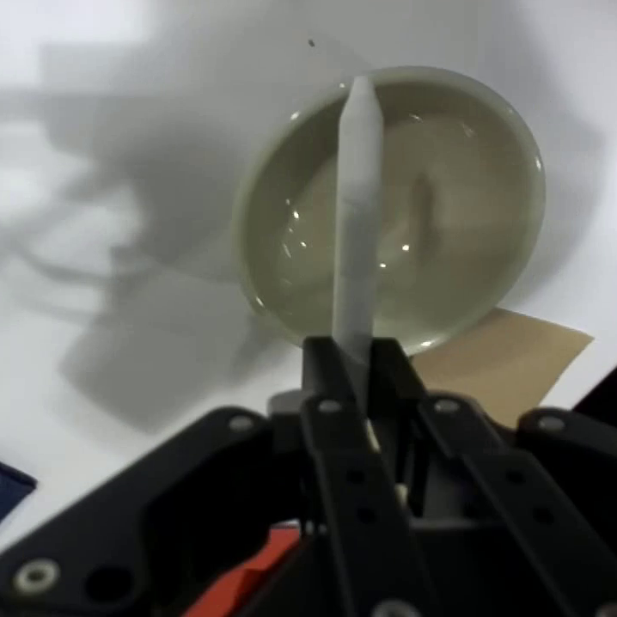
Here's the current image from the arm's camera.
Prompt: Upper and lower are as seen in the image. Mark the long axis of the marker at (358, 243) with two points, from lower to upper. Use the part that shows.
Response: (352, 400) and (366, 76)

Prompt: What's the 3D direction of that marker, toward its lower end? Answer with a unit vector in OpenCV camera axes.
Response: [-0.03, 0.98, 0.20]

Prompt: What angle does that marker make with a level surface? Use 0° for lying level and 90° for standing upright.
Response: 17 degrees.

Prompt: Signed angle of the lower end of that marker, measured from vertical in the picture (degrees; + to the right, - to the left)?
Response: -2

